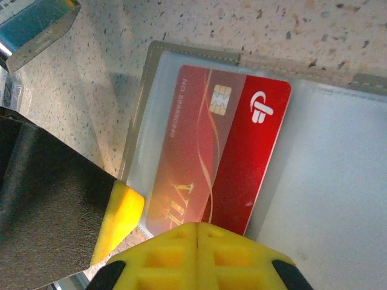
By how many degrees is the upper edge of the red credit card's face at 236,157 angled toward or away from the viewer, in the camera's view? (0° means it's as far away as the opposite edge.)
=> away from the viewer by 2°
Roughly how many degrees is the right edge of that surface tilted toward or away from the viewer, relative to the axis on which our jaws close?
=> toward the viewer by 39°
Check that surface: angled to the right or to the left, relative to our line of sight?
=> to the left
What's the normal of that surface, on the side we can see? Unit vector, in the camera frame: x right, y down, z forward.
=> [-0.64, -0.08, -0.76]
